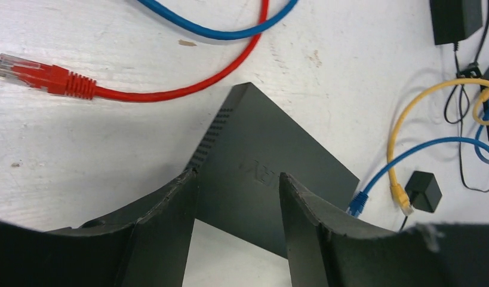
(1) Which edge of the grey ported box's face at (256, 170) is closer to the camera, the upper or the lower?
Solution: Upper.
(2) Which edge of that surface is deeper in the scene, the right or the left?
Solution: Right.
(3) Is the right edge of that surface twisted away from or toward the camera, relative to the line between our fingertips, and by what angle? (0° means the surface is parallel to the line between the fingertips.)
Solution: 32° away.
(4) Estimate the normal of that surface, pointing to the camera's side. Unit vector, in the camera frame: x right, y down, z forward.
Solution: x=0.52, y=0.09, z=-0.85
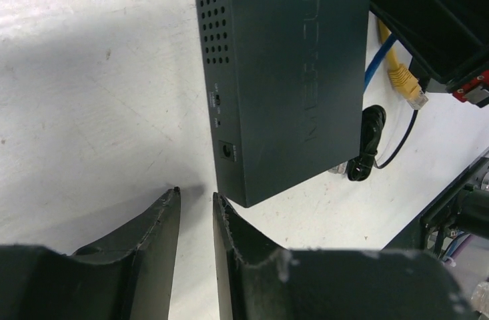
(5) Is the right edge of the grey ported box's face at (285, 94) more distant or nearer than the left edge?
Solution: More distant.
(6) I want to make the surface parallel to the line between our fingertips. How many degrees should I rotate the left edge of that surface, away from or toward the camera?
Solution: Turn it 32° away from the camera.
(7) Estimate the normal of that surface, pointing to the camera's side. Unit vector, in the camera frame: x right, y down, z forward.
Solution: x=0.63, y=0.24, z=-0.74
